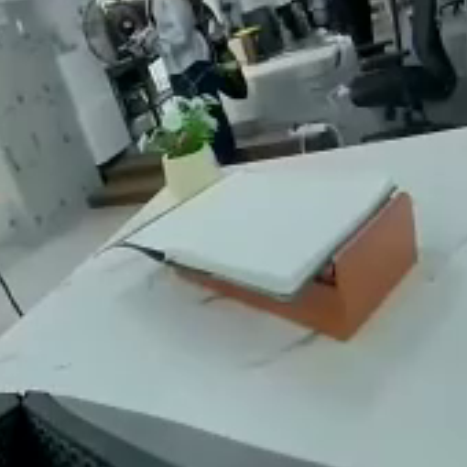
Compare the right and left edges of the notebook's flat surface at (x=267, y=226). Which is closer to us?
right
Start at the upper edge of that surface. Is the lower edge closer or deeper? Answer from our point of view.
closer
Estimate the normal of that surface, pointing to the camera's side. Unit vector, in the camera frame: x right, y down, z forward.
(-0.20, -0.89, -0.42)
